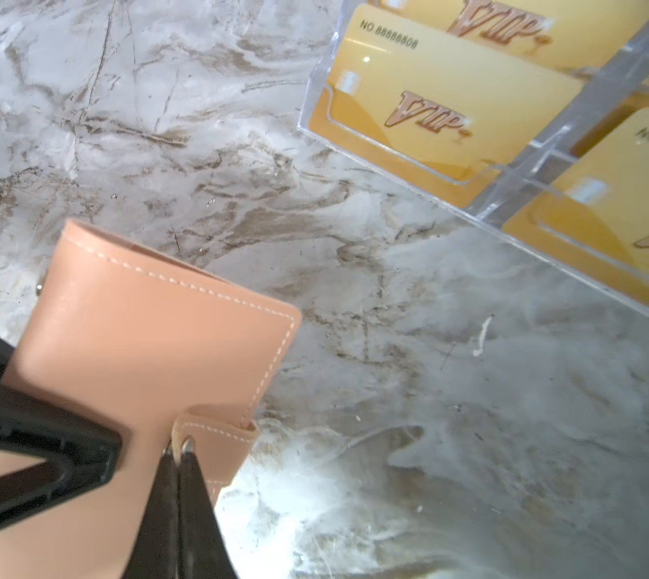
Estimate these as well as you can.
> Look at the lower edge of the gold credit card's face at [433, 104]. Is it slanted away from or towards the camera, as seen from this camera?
away from the camera
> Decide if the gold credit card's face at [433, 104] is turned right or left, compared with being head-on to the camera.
left
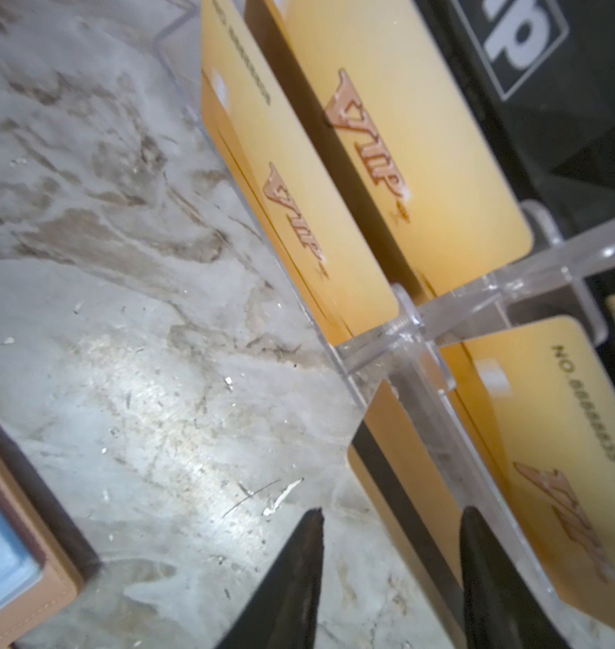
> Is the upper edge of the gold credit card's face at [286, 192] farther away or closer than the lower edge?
closer
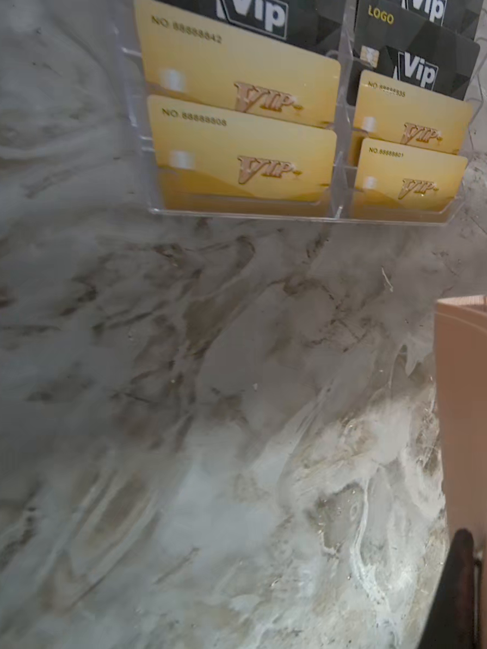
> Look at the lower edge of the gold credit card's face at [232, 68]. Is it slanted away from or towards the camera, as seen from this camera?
away from the camera
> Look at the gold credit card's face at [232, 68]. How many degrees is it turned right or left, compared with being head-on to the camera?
12° right
